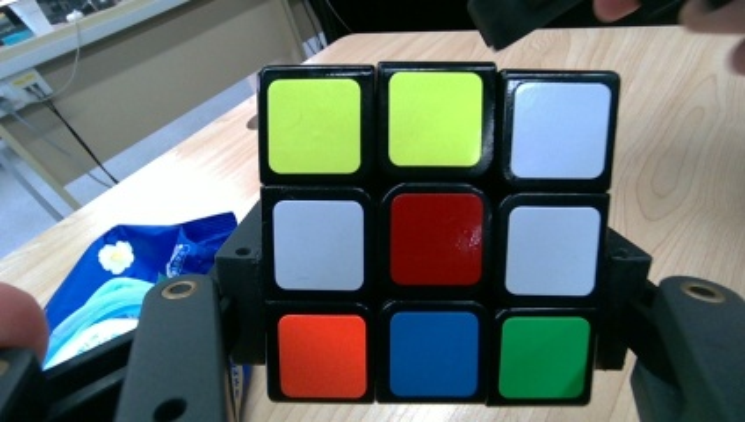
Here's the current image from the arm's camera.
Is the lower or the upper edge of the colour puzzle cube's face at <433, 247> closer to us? Upper.
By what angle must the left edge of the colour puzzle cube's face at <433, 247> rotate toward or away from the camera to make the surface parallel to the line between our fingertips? Turn it toward the camera by 3 degrees.
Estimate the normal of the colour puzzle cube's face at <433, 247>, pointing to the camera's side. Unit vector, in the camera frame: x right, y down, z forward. x=-0.05, y=0.16, z=-0.99
